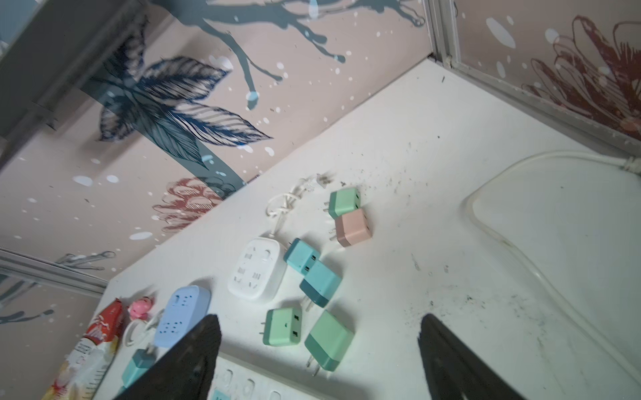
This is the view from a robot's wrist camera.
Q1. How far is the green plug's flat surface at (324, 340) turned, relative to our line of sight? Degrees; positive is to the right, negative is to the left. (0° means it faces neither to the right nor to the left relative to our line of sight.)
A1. -28

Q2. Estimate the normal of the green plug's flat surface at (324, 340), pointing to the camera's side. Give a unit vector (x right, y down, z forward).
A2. (-0.48, -0.52, -0.71)

